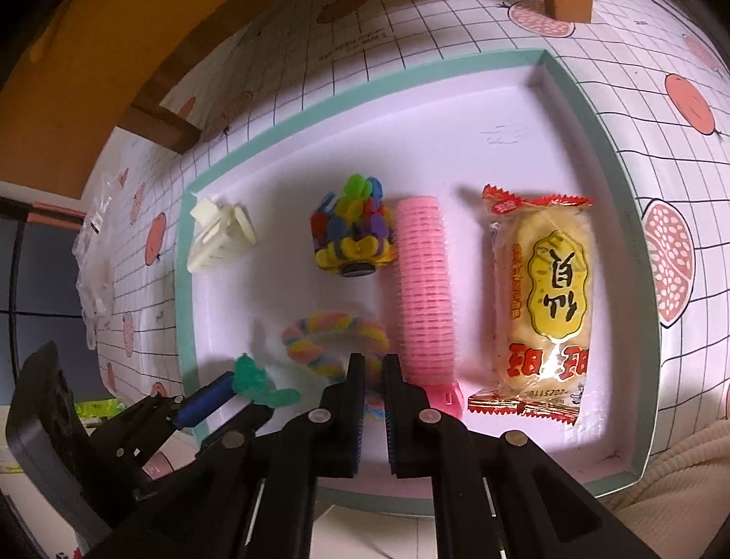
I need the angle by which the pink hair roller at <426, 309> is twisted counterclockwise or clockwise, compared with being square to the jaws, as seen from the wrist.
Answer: CCW by 6 degrees.
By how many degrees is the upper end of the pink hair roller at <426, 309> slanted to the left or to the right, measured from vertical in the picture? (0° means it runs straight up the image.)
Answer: Left by 6 degrees.
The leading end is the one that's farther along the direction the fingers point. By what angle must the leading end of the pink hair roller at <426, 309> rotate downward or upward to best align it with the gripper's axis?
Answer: Turn it down by 66 degrees.
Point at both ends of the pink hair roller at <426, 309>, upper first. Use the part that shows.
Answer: <412, 197> and <435, 421>
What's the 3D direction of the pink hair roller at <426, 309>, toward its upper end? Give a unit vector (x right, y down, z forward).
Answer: [-0.08, -0.98, 0.18]
